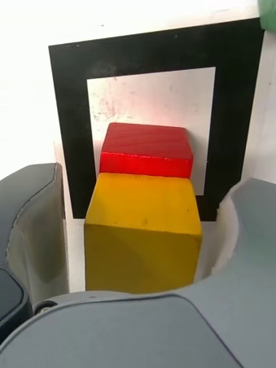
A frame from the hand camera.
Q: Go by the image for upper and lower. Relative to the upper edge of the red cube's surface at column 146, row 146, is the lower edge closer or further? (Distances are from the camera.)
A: closer
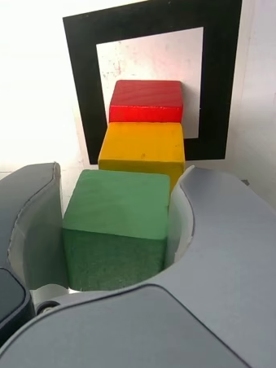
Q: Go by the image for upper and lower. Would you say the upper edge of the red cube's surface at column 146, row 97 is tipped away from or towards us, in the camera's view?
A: away
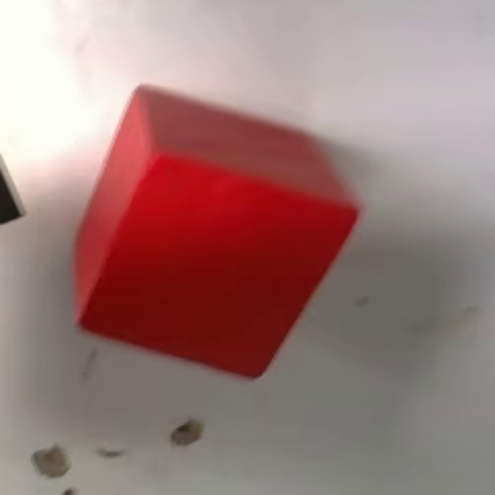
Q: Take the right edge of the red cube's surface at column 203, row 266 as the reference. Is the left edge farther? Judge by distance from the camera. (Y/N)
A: N
